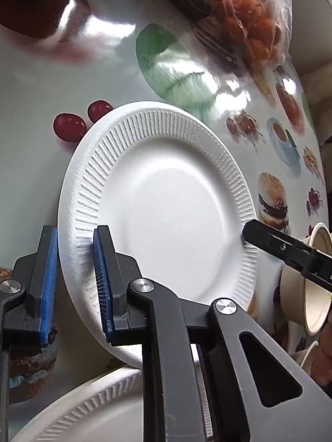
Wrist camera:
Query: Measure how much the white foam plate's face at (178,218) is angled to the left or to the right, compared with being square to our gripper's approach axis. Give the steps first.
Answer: Normal (right, down, forward): (0.65, -0.07, -0.76)
Fingers: (-0.32, -0.45, 0.83)
Result: 23° right.
